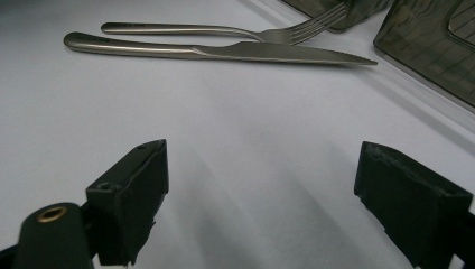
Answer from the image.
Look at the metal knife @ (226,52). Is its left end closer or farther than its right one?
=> Farther
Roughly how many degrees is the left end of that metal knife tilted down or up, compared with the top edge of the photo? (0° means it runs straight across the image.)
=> 2° up
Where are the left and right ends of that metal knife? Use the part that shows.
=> (64,46) and (377,59)
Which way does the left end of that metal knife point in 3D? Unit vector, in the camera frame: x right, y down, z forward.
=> (-0.99, -0.07, 0.08)
